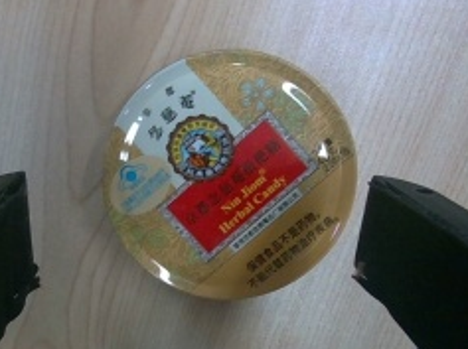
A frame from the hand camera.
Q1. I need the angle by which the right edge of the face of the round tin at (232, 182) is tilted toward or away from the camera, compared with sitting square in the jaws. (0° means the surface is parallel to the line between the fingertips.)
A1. 3° toward.

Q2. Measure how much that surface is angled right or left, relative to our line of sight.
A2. 7° right.

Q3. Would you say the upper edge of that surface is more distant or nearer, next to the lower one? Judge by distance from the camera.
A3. Nearer.

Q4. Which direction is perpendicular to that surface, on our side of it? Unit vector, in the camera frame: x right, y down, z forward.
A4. x=0.12, y=0.13, z=-0.98

